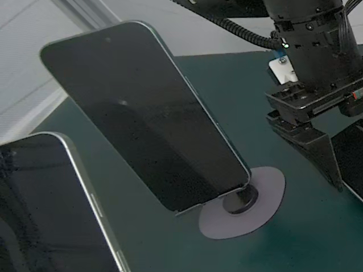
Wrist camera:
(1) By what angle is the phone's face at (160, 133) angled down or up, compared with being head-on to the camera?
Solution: 17 deg down
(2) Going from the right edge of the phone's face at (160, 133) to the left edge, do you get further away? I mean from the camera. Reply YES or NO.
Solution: YES
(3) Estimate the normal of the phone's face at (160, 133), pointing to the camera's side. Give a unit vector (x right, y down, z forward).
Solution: (-0.22, 0.28, -0.93)
